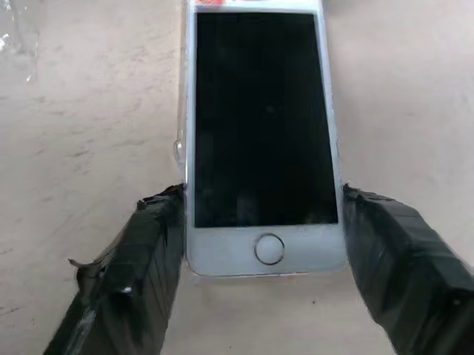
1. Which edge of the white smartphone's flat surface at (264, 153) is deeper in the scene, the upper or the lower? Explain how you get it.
Normal (right, down, forward): (0.07, -0.23, -0.97)
Result: Upper
